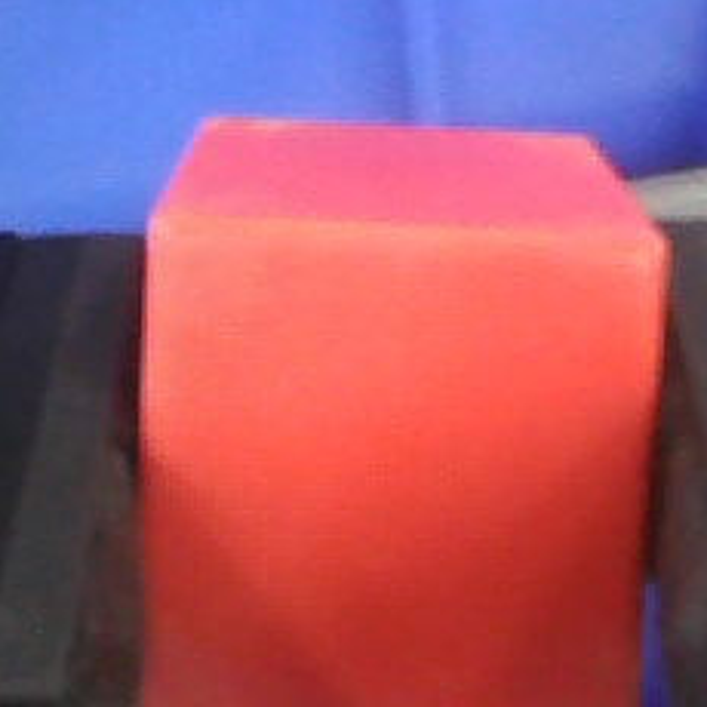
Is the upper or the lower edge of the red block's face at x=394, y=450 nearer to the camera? the upper edge
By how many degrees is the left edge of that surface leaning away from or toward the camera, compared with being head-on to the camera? toward the camera by 4 degrees
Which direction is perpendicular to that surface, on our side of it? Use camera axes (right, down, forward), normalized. x=0.03, y=0.48, z=-0.88
